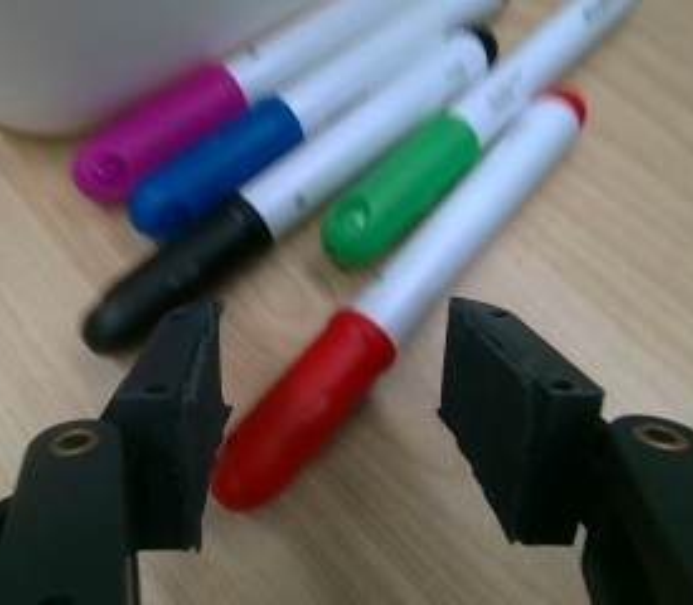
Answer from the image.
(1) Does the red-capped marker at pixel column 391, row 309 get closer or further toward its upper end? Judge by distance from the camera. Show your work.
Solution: Ends: upper column 578, row 96; lower column 221, row 501
Axis, lower to upper (right, down, forward): [0.63, -0.68, 0.37]
Result: Further.
